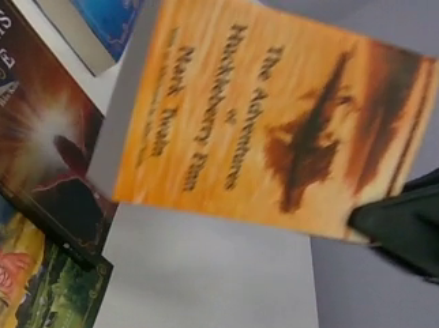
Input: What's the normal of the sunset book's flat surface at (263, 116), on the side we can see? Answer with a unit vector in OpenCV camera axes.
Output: [0.56, 0.17, -0.81]
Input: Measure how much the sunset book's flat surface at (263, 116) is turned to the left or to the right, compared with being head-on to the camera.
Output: 38 degrees right
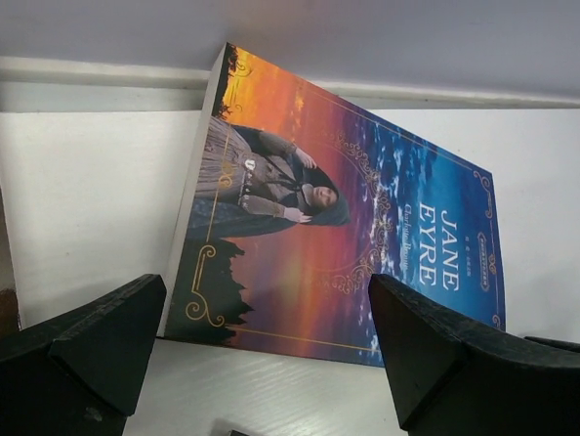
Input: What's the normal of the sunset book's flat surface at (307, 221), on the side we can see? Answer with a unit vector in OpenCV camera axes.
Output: [0.48, -0.25, -0.84]
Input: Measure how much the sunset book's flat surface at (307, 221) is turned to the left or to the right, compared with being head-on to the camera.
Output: 32 degrees right
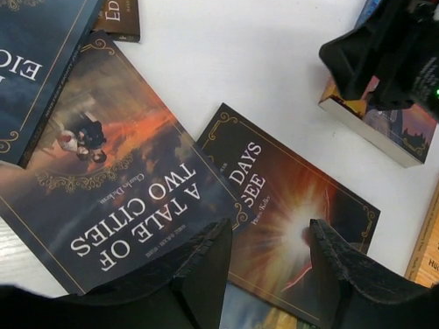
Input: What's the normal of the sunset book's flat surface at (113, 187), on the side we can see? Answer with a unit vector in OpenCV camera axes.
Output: [0.18, -0.28, -0.94]
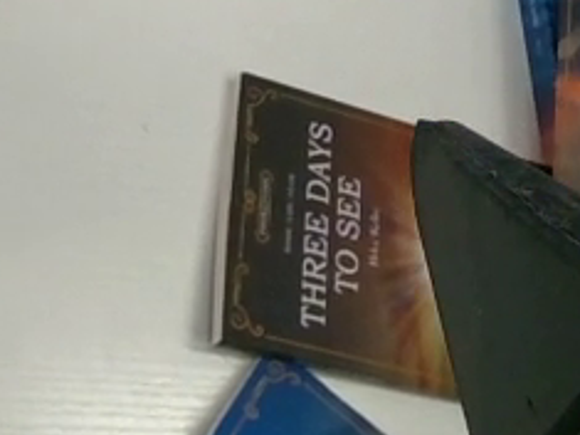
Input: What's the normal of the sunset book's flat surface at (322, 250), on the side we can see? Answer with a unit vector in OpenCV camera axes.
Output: [0.50, -0.30, -0.82]
